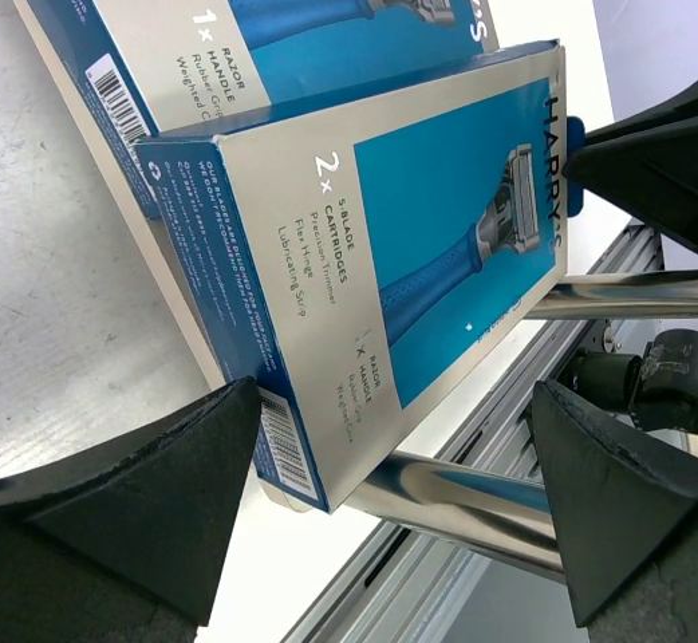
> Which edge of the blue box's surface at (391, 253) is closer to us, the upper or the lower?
Upper.
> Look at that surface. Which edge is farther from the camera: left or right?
Right.
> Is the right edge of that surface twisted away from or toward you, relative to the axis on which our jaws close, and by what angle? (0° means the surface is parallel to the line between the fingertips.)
53 degrees away.
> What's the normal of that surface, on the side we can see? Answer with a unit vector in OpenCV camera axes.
x=0.71, y=0.17, z=-0.68
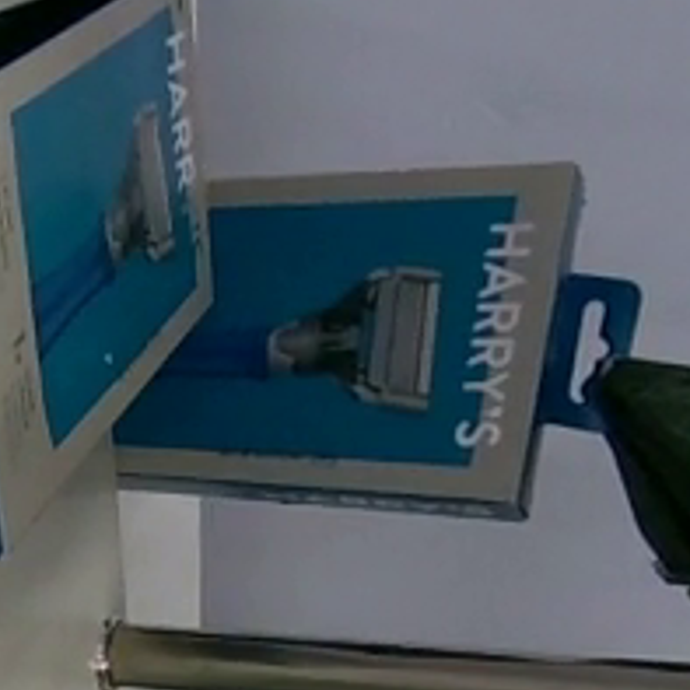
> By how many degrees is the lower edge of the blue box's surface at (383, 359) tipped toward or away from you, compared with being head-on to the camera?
6 degrees toward.
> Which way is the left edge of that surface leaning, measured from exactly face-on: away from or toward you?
Away.
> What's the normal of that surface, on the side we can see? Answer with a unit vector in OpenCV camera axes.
x=-0.19, y=-0.11, z=-0.98
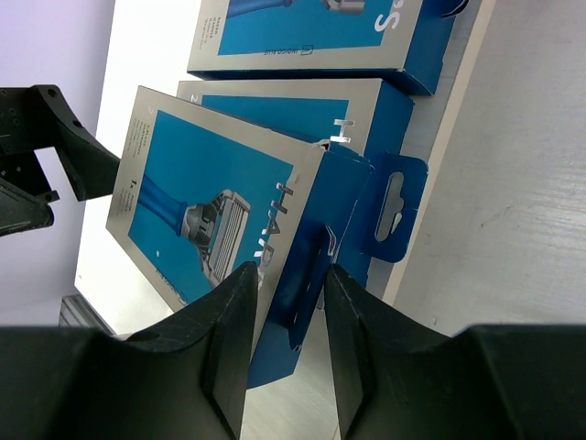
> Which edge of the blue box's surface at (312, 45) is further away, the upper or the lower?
Upper.
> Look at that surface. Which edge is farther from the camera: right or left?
Left.
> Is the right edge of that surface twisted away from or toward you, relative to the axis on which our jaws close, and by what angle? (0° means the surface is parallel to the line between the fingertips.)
43 degrees toward.
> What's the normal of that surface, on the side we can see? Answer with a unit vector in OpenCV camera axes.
x=-0.67, y=-0.07, z=-0.74
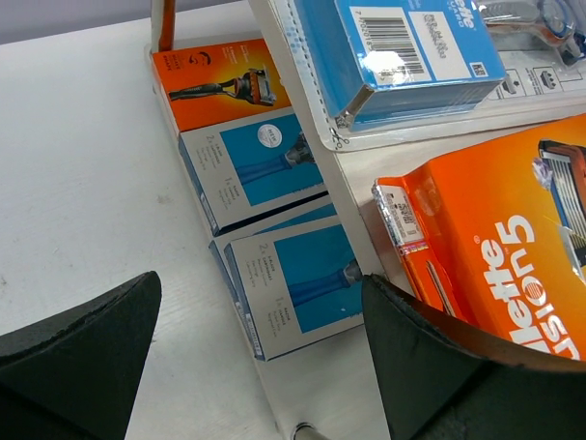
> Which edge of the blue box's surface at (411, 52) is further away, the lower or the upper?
Upper.
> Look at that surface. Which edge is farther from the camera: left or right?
Right.
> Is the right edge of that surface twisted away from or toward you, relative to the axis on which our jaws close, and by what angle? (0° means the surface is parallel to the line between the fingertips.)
17 degrees away.
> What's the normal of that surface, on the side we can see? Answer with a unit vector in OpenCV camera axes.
x=0.32, y=-0.28, z=-0.91
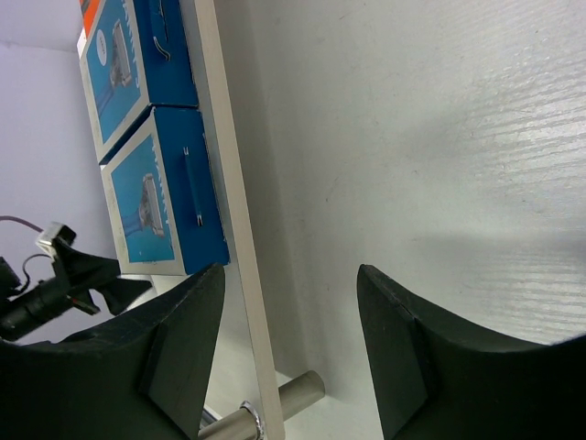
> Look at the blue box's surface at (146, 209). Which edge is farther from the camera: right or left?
Left.
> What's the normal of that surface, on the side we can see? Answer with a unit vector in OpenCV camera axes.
x=-0.77, y=0.16, z=-0.61
